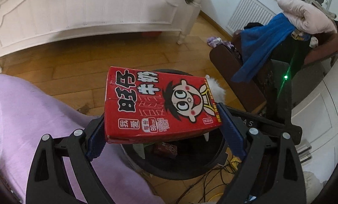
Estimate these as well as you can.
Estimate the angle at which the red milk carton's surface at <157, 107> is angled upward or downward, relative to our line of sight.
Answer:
Upward by 22°
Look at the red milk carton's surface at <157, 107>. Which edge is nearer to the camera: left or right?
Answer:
The left edge
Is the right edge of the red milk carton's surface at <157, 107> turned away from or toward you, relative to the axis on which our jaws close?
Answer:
Away from me
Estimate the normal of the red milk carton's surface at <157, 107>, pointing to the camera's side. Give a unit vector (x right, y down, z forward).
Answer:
(0.34, -0.40, -0.85)
